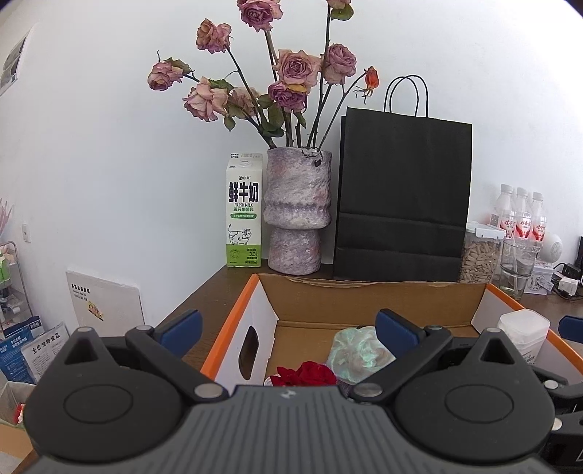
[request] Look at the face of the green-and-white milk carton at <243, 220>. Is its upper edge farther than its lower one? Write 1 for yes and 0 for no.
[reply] 0
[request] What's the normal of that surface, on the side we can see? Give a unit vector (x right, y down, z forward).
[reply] (0.10, 0.21, -0.97)
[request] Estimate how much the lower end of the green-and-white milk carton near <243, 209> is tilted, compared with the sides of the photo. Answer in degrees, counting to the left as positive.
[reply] 2
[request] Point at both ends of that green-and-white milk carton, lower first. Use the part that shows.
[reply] <242, 266> and <246, 152>
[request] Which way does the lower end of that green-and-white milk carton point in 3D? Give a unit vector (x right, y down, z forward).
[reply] (-0.06, 0.98, 0.20)
